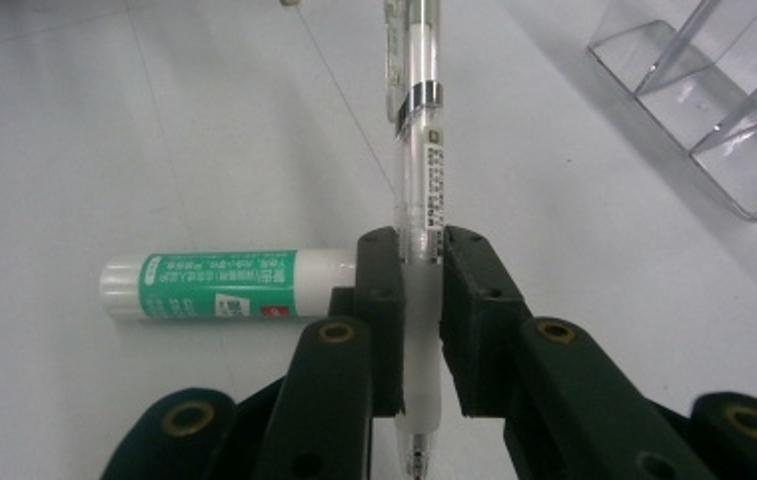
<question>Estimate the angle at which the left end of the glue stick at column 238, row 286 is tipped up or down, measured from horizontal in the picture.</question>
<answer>2 degrees down.</answer>
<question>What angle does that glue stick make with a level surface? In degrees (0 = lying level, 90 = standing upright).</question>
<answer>0 degrees.</answer>
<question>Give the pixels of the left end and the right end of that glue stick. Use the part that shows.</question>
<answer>column 100, row 289 and column 355, row 282</answer>
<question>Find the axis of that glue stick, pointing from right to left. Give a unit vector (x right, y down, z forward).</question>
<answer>x=-1.00, y=0.03, z=-0.01</answer>
